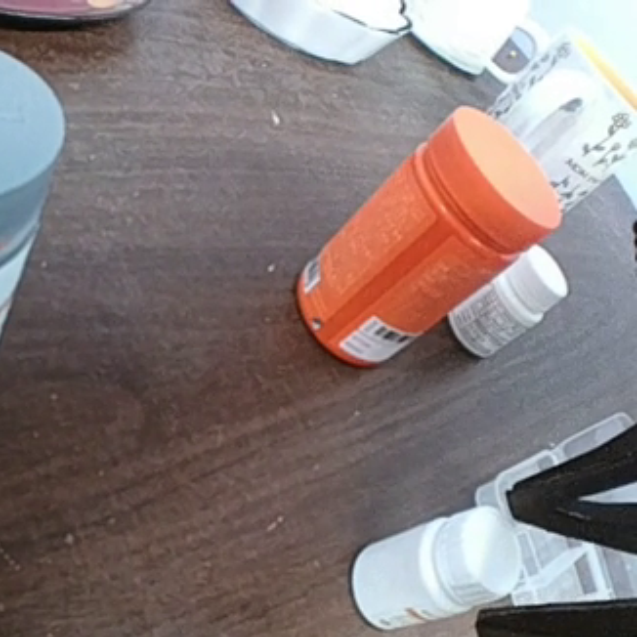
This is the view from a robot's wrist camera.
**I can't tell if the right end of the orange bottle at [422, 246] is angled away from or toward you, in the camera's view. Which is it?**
Toward me.

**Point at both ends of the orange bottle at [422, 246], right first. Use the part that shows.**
[525, 149] and [317, 339]

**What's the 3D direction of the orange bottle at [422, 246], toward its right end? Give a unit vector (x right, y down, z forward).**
[0.57, -0.52, -0.64]

